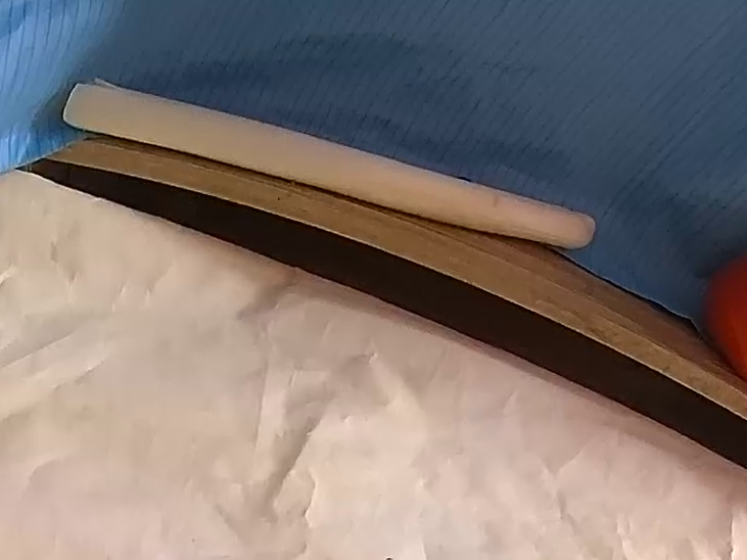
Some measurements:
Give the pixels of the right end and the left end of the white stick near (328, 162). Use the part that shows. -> (584, 254) and (62, 111)
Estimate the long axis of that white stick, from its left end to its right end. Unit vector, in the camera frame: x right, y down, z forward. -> [0.94, 0.30, 0.16]
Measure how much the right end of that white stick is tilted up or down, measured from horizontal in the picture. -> 15 deg down
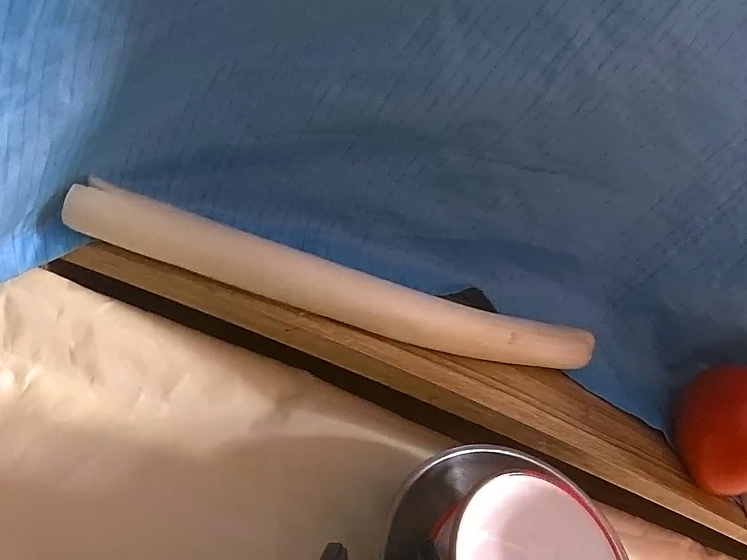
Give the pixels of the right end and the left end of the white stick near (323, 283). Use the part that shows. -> (581, 380) and (60, 213)
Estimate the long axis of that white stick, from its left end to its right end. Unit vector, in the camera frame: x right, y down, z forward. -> [0.93, 0.33, 0.19]
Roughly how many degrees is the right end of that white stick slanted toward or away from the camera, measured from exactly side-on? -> 8 deg away
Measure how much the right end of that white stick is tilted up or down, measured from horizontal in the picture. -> 18 deg down
